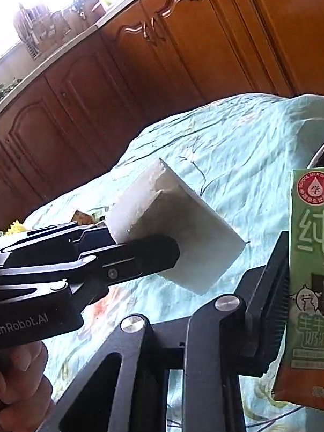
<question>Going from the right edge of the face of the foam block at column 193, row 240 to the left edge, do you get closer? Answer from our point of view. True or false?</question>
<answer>True</answer>
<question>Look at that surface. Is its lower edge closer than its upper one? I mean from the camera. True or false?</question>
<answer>False</answer>
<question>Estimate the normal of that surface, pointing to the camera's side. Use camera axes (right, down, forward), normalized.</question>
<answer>x=0.21, y=0.53, z=-0.82</answer>
